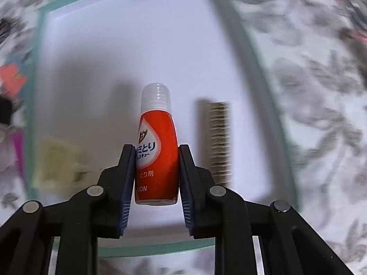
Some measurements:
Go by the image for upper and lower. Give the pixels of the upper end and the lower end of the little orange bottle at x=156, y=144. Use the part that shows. x=154, y=82 and x=158, y=206
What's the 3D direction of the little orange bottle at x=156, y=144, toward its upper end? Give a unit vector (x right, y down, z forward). (-0.09, -0.89, 0.46)
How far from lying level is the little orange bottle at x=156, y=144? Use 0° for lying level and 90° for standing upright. 18°.
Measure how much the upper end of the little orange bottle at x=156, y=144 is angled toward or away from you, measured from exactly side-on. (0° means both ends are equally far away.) 28° away from me.
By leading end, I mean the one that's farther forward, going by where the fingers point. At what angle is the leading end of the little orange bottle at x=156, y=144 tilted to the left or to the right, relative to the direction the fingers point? 1° to the left.
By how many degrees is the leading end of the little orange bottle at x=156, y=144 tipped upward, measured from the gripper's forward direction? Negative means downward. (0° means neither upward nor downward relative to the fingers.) 36
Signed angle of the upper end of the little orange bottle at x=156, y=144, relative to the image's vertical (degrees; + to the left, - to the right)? 2
